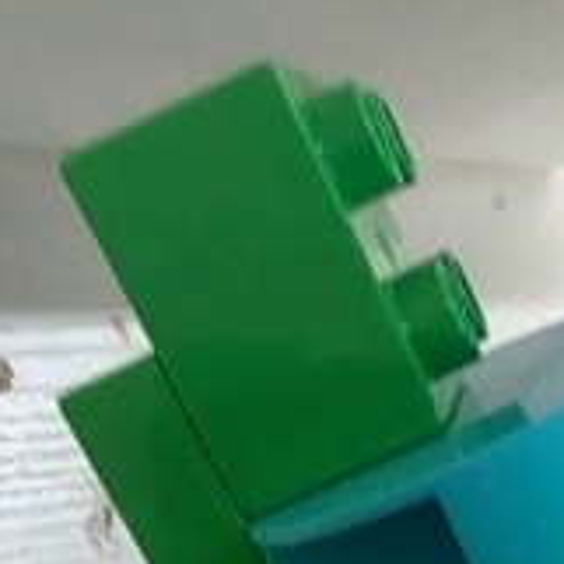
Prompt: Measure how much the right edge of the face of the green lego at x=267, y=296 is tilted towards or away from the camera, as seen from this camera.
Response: towards by 11 deg

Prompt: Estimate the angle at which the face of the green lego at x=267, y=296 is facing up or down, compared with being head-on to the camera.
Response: down by 1 deg

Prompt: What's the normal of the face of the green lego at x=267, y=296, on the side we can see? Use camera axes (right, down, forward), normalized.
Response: x=-0.19, y=0.01, z=-0.98

